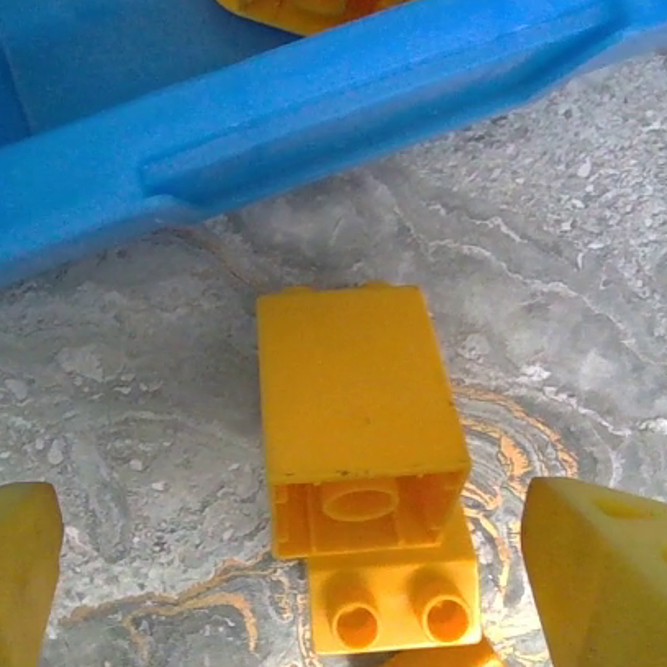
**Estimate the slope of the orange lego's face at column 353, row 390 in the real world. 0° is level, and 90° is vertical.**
38 deg

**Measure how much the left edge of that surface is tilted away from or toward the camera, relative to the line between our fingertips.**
away by 2 deg

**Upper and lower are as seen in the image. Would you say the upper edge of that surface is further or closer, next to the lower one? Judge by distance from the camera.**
further

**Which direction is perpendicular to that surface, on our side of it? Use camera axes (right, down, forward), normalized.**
[0.01, -0.54, -0.84]

